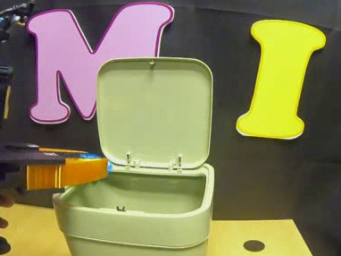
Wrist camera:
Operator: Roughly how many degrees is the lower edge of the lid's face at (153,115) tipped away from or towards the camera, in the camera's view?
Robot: 13 degrees away
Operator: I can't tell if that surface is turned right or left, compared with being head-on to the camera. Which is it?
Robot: left
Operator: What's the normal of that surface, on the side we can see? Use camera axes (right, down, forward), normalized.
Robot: x=-0.23, y=0.26, z=-0.94
